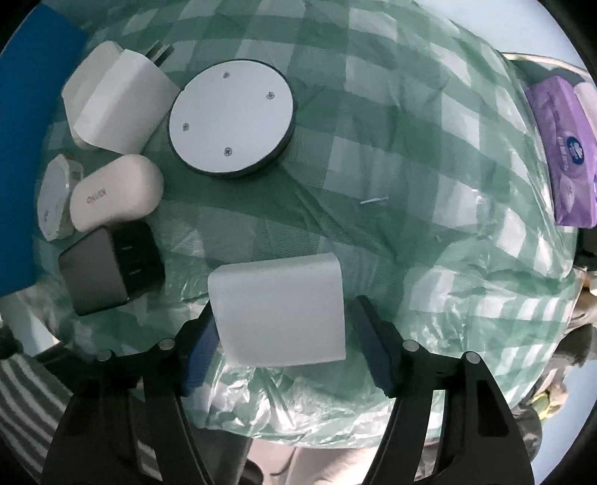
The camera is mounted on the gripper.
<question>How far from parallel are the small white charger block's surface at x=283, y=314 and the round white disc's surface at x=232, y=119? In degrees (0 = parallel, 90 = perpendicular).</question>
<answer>3 deg</answer>
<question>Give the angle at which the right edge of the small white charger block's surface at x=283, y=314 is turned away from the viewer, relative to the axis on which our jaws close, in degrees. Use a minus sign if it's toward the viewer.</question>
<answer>-3</answer>
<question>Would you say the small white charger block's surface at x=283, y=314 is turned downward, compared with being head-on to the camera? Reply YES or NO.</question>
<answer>YES</answer>
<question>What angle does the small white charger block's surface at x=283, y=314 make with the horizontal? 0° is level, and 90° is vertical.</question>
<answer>2 deg</answer>
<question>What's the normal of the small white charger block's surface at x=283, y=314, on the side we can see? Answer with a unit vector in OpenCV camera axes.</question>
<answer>x=-0.02, y=0.09, z=-1.00</answer>
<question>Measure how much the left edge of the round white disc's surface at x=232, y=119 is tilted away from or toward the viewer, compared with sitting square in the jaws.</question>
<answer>Away by 2 deg</answer>
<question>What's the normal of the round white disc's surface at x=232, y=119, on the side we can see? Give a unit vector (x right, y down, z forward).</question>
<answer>x=0.01, y=0.13, z=-0.99</answer>
